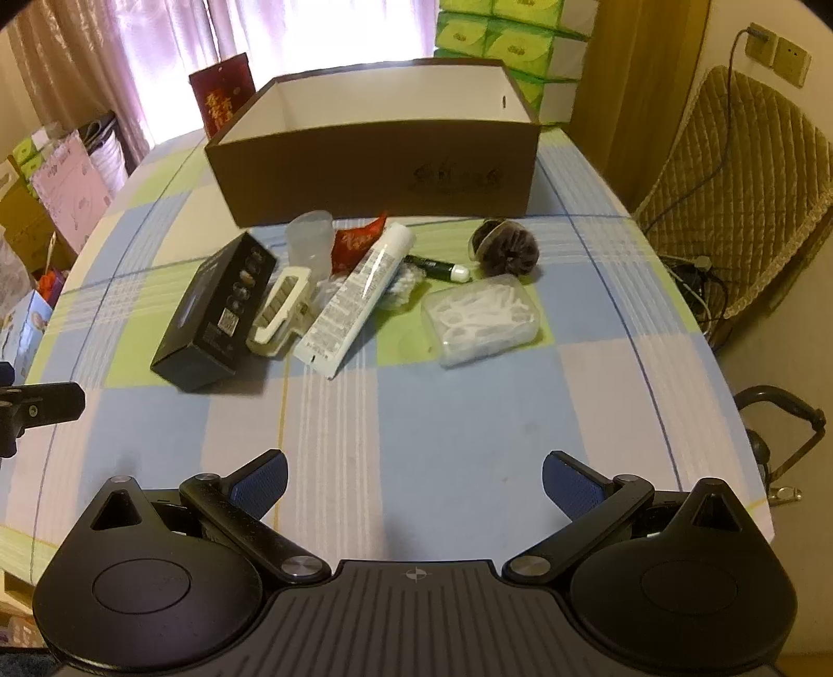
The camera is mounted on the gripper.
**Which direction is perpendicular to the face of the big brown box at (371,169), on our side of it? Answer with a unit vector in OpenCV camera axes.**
[-0.03, 0.84, -0.54]

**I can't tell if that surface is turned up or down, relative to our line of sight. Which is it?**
Down.

